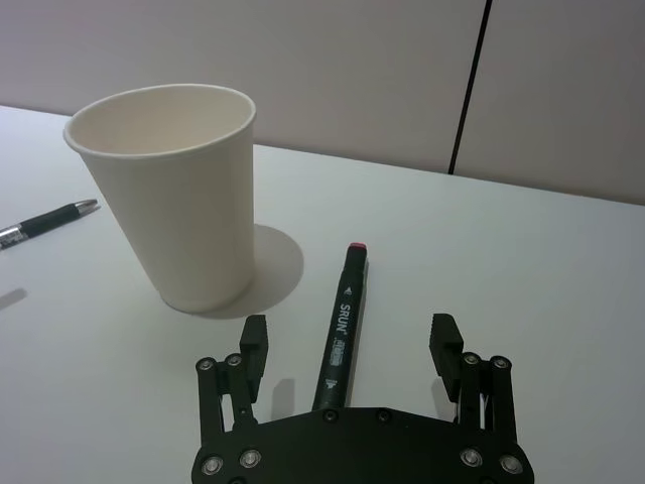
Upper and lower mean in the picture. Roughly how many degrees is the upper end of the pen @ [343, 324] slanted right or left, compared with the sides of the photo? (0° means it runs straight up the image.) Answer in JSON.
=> {"direction": "right", "degrees": 10}
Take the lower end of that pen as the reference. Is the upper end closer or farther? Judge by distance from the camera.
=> Farther.
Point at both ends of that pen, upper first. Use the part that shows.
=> [358, 242] and [328, 413]
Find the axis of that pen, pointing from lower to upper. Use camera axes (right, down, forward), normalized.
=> x=0.18, y=-0.64, z=0.74
